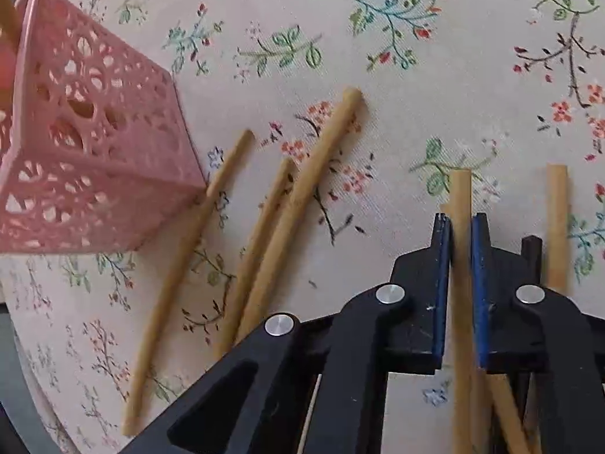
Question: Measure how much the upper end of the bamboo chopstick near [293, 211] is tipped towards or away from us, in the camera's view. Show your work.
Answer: Ends: upper [356, 88]; lower [244, 338]
Axis, lower to upper (right, down, forward): x=0.42, y=-0.88, z=-0.22
Result: Towards by 13 deg

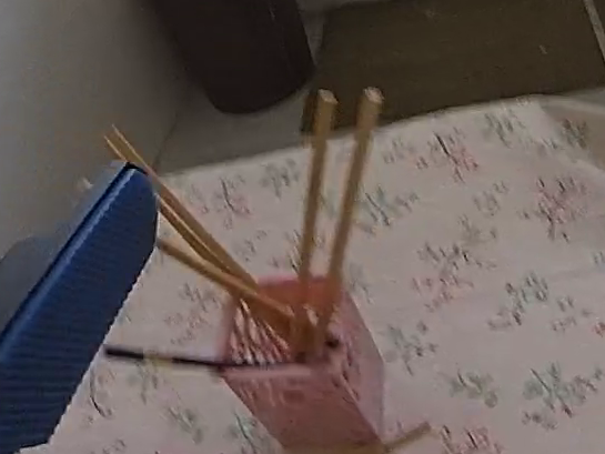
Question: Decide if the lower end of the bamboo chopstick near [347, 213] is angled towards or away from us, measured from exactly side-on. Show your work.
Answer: Ends: lower [322, 338]; upper [373, 88]
Axis, upper to lower (right, down, forward): x=-0.18, y=0.92, z=0.35
Result: Away

